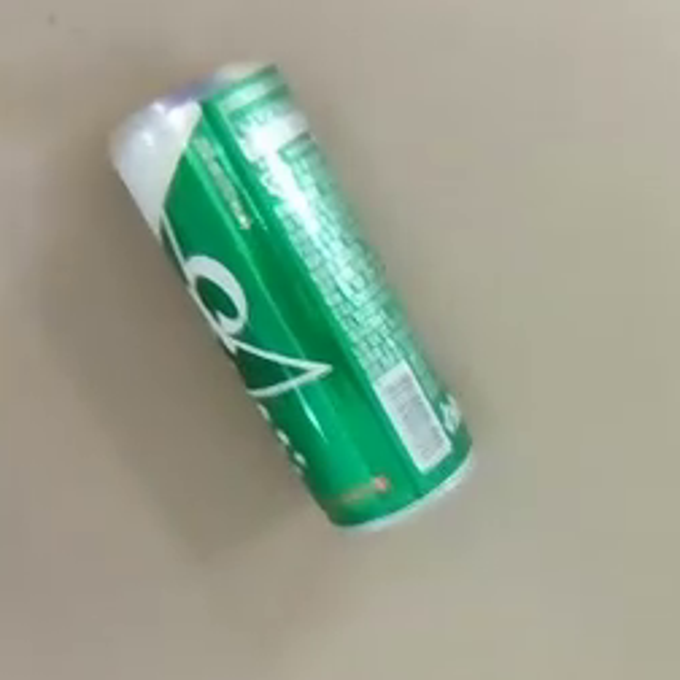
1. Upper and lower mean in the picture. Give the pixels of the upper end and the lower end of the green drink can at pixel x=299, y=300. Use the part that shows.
x=187, y=85 and x=410, y=514
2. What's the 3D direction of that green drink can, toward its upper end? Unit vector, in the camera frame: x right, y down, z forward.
(-0.45, -0.88, -0.17)
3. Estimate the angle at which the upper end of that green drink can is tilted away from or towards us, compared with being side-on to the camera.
7° towards us
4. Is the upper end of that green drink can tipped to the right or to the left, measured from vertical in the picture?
To the left
